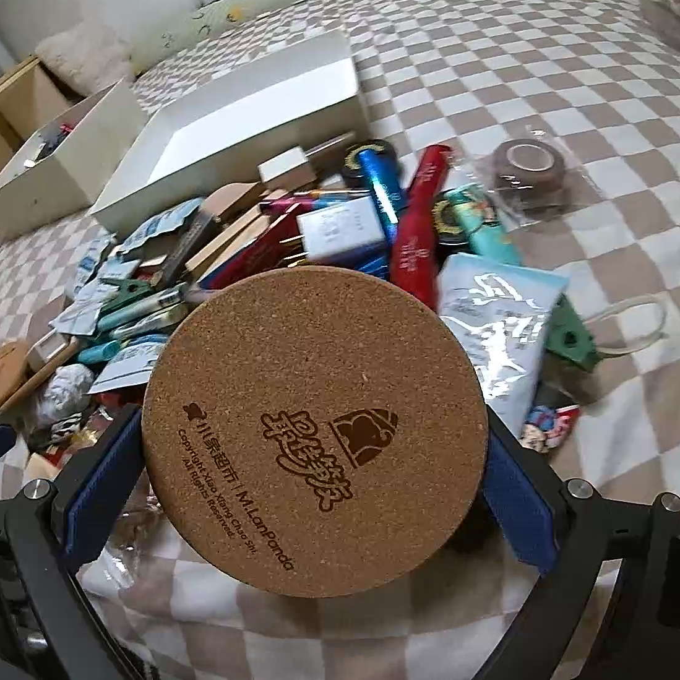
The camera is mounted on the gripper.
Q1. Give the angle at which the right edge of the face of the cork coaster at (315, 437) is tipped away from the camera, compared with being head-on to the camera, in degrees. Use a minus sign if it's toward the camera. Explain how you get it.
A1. Normal (right, down, forward): x=-0.04, y=-0.03, z=-1.00
Result: -6

